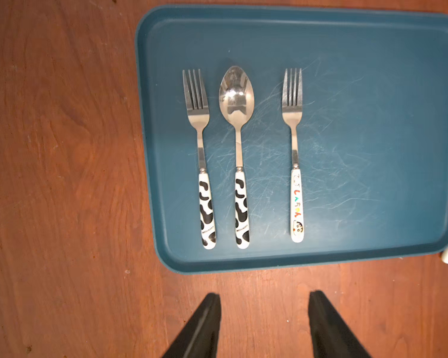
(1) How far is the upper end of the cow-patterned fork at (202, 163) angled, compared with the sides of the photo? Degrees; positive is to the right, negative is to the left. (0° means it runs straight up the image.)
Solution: -5
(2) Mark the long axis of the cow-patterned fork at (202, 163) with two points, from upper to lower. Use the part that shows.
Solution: (193, 69) and (210, 249)
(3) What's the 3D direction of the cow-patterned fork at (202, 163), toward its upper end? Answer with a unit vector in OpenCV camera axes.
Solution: x=-0.09, y=-1.00, z=-0.03
